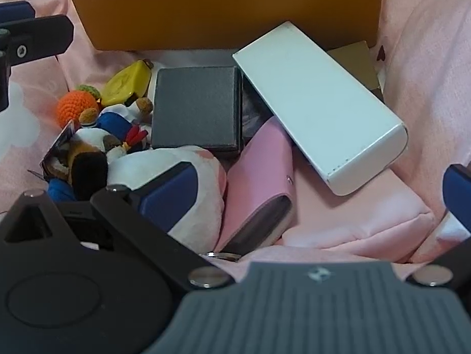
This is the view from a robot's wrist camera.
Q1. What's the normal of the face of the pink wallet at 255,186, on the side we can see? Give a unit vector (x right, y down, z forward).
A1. x=-0.72, y=-0.51, z=-0.47

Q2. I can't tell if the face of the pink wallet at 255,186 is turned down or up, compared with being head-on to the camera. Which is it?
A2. up

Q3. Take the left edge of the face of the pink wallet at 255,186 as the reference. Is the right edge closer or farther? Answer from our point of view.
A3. closer

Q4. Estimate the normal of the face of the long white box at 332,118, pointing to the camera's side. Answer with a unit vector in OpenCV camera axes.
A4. x=-0.43, y=-0.51, z=-0.74

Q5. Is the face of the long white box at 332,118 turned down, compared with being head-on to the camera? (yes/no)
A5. no

